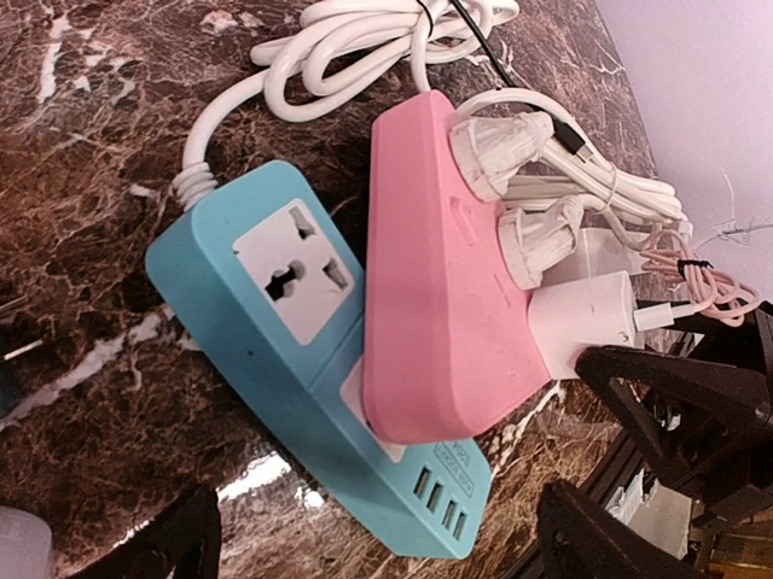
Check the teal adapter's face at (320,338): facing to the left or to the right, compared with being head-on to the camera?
to the right
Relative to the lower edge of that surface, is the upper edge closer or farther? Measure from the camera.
farther
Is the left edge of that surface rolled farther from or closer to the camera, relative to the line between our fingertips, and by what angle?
closer to the camera by 49 degrees
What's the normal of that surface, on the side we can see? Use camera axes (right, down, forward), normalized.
x=0.76, y=-0.26, z=-0.60
